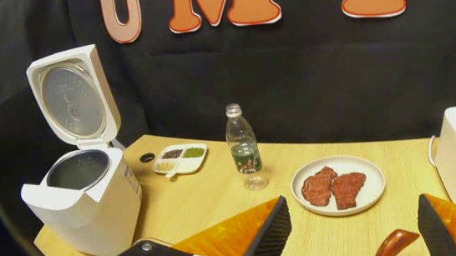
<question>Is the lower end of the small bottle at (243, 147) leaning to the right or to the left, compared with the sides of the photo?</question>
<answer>To the right</answer>
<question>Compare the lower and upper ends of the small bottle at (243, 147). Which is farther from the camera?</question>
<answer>The lower end</answer>
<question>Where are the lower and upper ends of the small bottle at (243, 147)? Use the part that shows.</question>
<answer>(258, 189) and (231, 104)</answer>
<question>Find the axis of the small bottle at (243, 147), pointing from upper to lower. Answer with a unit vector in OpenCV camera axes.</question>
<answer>x=0.23, y=0.93, z=0.29</answer>
